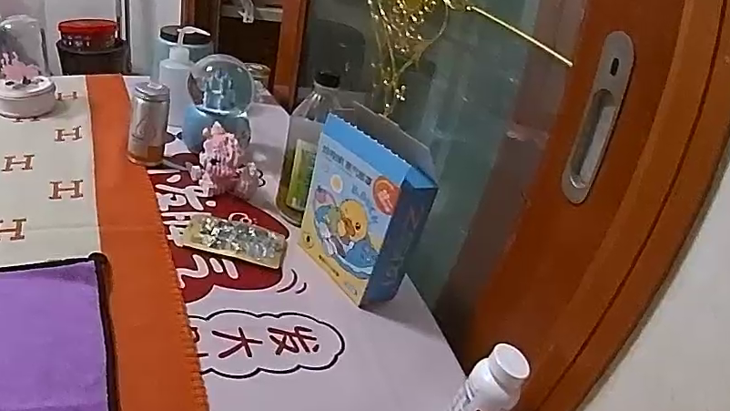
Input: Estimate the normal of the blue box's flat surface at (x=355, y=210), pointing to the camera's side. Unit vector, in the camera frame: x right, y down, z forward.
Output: [-0.68, 0.12, -0.72]
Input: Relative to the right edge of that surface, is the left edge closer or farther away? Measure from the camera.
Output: Farther away
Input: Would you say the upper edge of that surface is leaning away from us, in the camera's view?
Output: No
